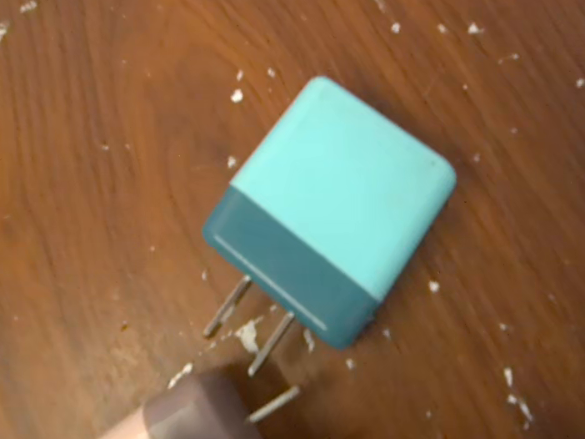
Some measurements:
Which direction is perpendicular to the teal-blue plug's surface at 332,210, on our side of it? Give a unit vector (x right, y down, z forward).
(-0.04, -0.17, -0.98)
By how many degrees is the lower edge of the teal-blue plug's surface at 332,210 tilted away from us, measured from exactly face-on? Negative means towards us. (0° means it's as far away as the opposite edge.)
-11
